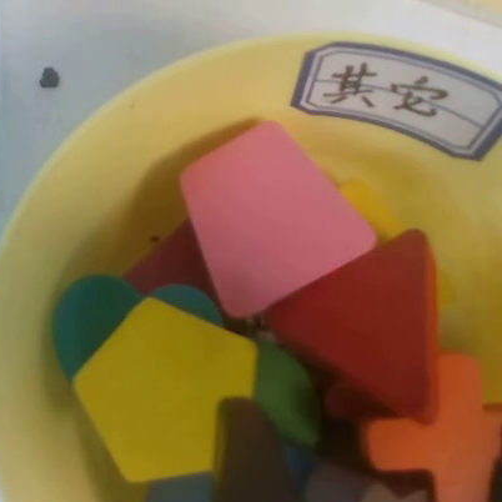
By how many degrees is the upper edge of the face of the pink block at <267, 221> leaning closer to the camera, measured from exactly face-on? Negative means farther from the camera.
-7
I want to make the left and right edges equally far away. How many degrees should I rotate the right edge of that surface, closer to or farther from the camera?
Turn it closer to the camera by 7°
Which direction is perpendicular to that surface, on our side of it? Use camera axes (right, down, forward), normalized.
(0.11, -0.09, -0.99)
